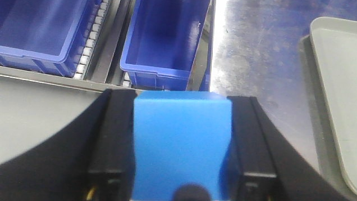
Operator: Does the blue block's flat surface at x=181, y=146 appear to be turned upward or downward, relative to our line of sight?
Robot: down
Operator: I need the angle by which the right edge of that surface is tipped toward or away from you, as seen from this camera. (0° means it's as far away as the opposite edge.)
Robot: 5 degrees away
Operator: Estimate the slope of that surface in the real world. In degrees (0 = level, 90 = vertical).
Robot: 36 degrees
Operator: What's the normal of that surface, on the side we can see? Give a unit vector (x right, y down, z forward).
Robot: (0.07, 0.13, -0.99)
